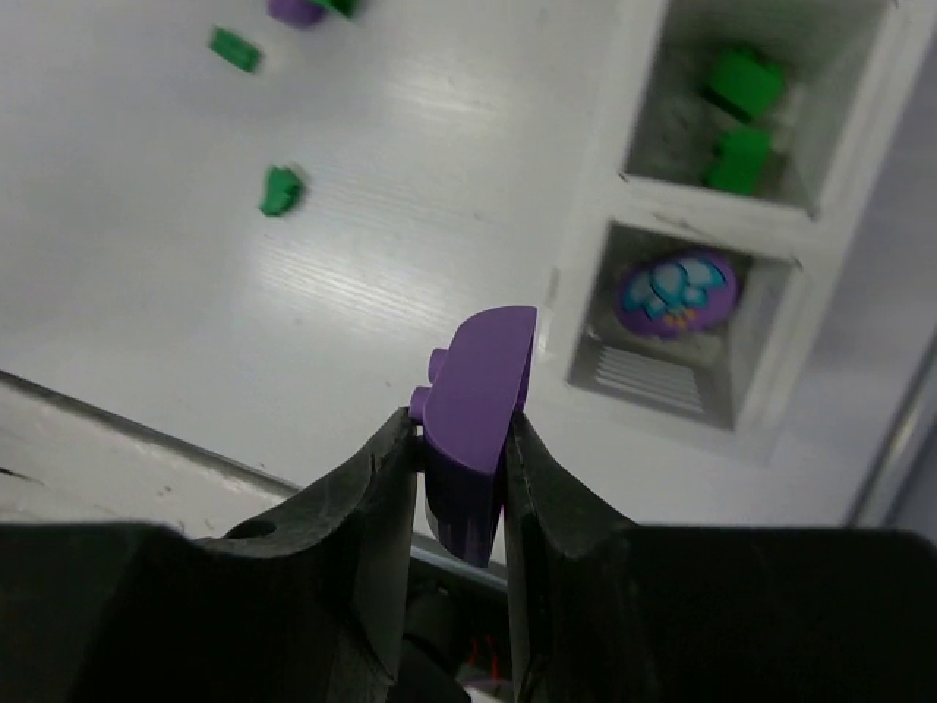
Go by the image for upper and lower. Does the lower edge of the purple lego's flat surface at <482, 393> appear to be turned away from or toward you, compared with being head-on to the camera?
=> toward
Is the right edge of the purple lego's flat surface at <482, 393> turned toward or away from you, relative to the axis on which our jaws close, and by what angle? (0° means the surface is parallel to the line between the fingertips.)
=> 1° away
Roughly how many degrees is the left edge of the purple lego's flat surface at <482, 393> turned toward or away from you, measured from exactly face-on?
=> 1° toward
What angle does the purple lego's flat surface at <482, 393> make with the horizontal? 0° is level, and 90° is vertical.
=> 58°
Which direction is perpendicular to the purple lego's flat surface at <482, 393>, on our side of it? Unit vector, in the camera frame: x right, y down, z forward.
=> x=0.00, y=-0.67, z=-0.75
